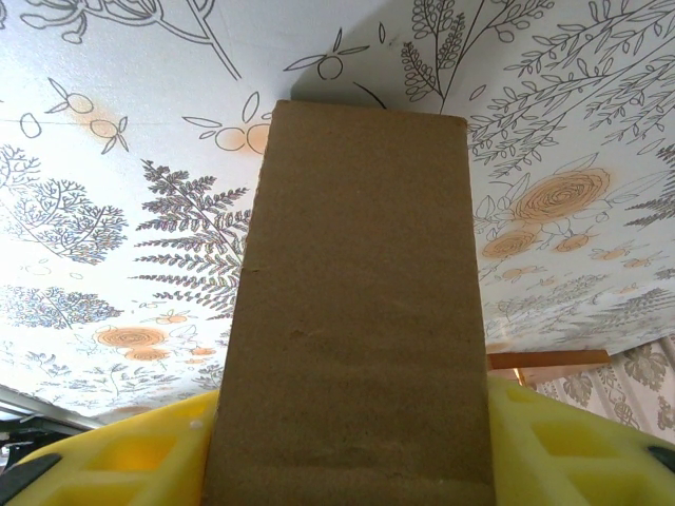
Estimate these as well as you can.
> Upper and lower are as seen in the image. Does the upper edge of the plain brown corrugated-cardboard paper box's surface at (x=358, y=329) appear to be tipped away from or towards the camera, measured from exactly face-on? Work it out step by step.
Normal (right, down, forward): x=0.07, y=-0.37, z=-0.93
Result: Away from the camera
